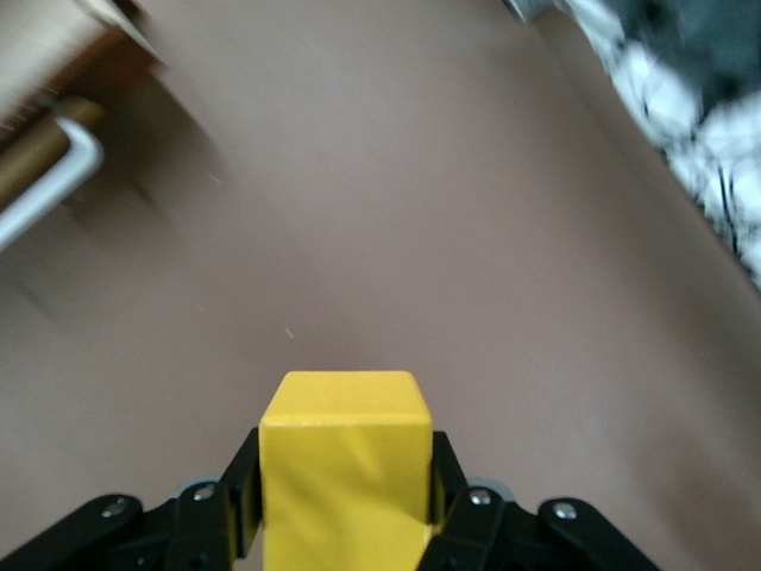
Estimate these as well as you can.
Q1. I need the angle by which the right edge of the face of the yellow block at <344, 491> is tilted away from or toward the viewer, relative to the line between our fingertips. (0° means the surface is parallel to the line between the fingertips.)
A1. toward by 1 degree

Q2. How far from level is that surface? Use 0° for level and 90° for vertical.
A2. 4 degrees

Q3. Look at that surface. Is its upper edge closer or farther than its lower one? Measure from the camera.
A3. closer

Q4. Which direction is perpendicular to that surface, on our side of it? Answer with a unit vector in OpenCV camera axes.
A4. x=-0.02, y=0.11, z=-0.99

